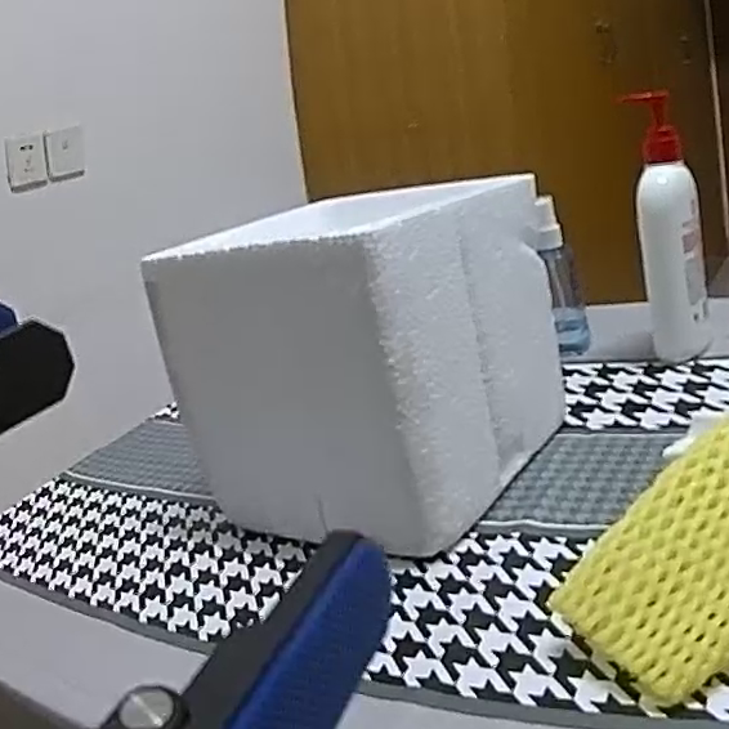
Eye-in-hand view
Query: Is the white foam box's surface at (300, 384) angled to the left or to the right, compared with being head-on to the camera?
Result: Left.
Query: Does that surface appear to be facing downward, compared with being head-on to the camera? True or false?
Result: True.
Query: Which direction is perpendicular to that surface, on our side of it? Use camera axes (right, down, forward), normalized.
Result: [-0.57, 0.35, -0.74]
